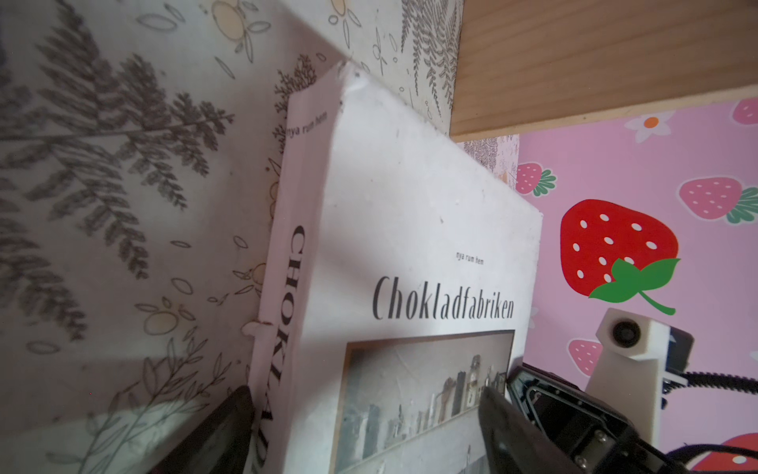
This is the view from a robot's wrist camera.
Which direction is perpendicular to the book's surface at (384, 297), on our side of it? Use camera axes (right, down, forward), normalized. (0.68, 0.07, -0.73)
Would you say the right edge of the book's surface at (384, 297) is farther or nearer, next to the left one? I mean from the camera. Farther
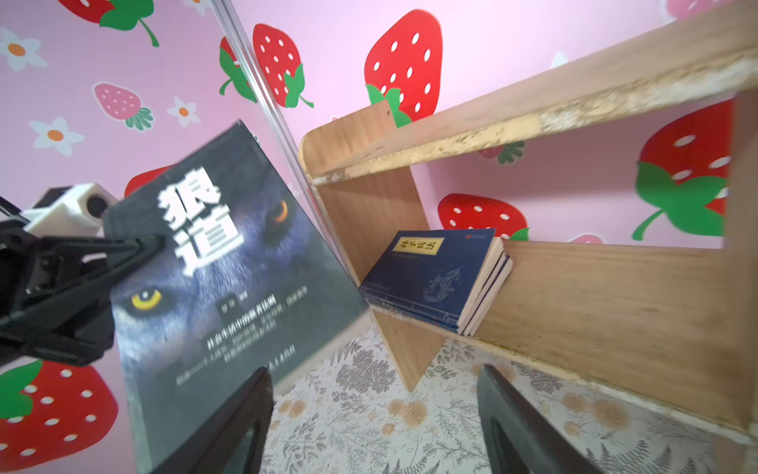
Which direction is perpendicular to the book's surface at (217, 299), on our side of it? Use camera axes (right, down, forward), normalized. (-0.10, -0.44, -0.89)
